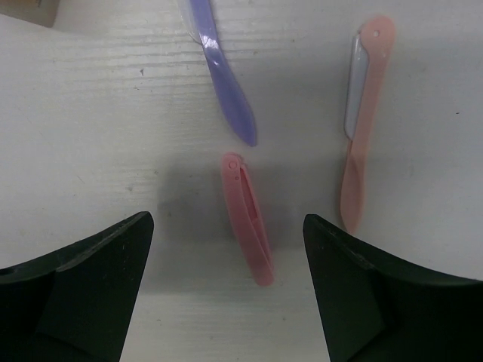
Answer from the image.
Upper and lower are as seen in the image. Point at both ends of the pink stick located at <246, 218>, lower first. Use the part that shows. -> <265, 286> and <228, 153>
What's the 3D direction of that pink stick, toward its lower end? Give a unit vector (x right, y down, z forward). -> [0.25, 0.92, 0.31]
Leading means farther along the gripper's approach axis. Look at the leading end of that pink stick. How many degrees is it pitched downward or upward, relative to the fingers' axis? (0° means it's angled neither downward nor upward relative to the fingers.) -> upward by 59°
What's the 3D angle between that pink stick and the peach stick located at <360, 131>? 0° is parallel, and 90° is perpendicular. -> 14°
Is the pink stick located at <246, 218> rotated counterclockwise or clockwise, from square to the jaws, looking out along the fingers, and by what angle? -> counterclockwise by 17°
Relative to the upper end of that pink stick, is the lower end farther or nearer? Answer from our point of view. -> farther
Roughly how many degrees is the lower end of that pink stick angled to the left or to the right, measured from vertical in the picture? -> to the right by 15°
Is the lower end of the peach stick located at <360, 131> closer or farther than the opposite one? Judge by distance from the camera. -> farther
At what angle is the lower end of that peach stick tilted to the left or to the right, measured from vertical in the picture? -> to the left by 8°
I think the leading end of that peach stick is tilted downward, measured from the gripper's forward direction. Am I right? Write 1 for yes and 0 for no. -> 0
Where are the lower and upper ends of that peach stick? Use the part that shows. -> <346, 233> and <375, 15>
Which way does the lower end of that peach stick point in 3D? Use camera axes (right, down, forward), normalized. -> [0.00, 0.95, 0.33]
